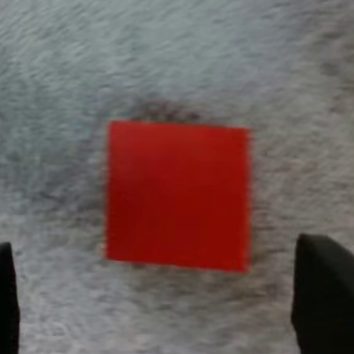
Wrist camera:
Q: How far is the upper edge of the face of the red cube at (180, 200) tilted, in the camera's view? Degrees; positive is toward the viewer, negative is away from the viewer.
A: 6
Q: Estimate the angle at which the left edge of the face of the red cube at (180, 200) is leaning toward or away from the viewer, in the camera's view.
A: 1° away from the viewer
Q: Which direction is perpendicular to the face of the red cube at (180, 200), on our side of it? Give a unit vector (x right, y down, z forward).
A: x=-0.02, y=0.06, z=-1.00
